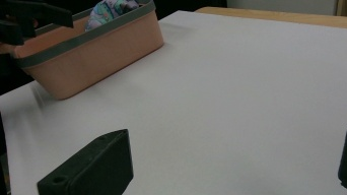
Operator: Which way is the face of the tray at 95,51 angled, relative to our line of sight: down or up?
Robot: down
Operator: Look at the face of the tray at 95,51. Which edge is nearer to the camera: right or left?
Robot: left
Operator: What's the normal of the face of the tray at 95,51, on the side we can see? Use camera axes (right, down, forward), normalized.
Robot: x=0.54, y=0.38, z=-0.75
